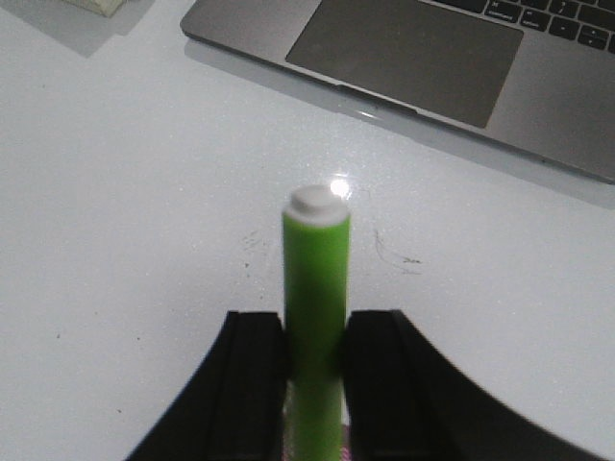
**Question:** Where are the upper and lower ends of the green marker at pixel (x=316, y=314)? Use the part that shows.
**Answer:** (x=317, y=185) and (x=316, y=460)

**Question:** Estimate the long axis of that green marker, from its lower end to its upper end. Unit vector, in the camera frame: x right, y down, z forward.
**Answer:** x=0.00, y=-0.91, z=-0.42

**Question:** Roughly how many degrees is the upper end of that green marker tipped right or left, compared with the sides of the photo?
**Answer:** 0°.

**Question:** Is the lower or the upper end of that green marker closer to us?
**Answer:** Upper.

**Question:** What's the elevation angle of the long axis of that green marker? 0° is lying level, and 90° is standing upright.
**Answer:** 48°.

